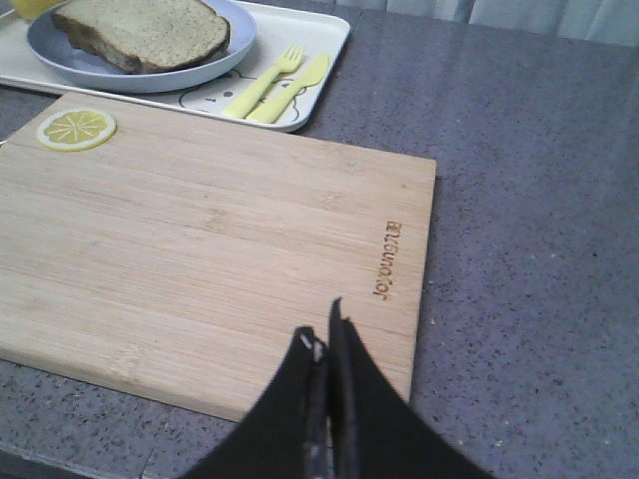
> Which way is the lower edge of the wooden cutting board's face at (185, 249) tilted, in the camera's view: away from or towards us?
towards
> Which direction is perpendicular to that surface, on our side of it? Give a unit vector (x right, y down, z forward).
[0.06, -0.70, -0.71]
